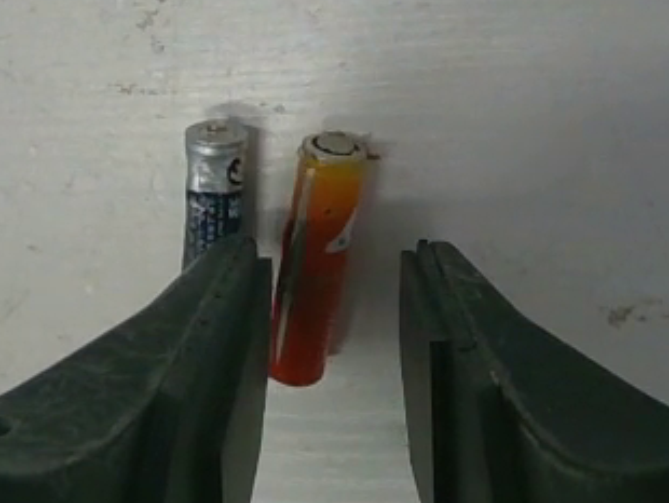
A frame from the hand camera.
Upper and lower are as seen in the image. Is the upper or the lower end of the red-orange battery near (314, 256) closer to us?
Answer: The upper end
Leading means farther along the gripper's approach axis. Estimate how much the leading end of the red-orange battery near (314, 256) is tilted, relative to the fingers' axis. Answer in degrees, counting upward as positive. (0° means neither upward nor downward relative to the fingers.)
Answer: 60
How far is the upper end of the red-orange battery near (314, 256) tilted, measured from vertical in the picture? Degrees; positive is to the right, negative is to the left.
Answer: 8
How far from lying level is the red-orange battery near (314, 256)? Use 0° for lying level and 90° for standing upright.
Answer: 1°
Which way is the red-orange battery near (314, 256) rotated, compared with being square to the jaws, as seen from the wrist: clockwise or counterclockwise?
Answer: Clockwise
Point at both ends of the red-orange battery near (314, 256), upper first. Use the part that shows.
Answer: (332, 130) and (295, 385)
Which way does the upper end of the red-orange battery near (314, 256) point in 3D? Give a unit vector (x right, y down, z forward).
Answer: x=0.14, y=-0.88, z=-0.45
